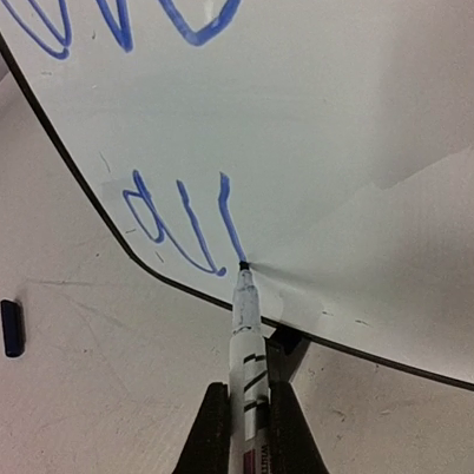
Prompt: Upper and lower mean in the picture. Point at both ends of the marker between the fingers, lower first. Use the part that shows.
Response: <250, 473> and <246, 262>

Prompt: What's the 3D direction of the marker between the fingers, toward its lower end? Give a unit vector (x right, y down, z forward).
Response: x=-0.01, y=0.54, z=-0.84

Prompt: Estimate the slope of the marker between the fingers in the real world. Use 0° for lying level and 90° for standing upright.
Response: 30 deg

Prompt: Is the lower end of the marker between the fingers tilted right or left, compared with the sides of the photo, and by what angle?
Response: right by 1 deg

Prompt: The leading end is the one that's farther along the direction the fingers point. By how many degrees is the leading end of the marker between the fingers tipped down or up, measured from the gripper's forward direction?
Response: 0 deg

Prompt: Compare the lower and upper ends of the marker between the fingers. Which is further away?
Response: the upper end

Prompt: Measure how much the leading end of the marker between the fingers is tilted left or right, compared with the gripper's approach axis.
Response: left by 1 deg

